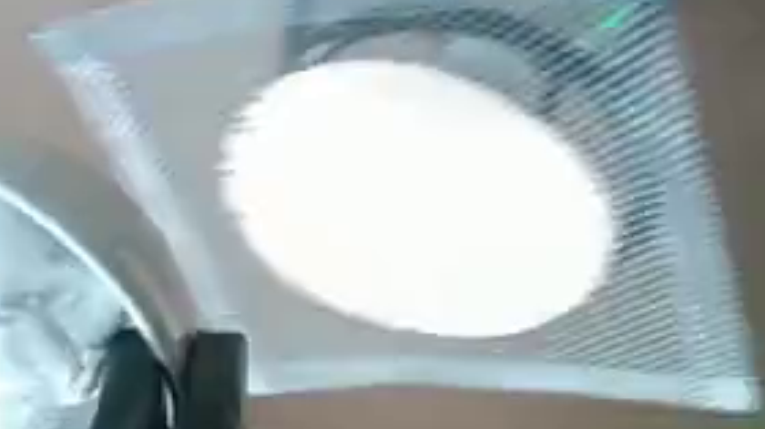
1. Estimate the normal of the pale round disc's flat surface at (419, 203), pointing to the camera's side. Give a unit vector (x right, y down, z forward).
(-0.25, 0.71, -0.66)
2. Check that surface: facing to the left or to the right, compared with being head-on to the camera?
left
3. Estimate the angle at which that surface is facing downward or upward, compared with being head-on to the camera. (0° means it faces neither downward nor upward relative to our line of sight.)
46° down
